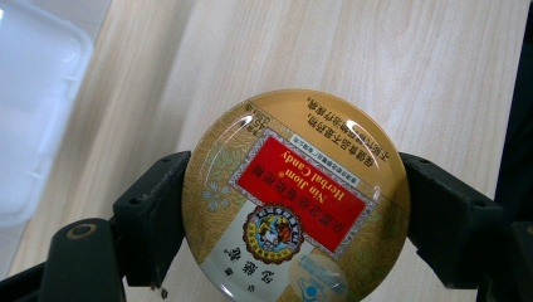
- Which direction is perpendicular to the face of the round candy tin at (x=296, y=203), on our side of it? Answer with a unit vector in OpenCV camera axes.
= (-0.02, -0.01, -1.00)
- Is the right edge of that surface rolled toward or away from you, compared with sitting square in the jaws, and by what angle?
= 1° toward
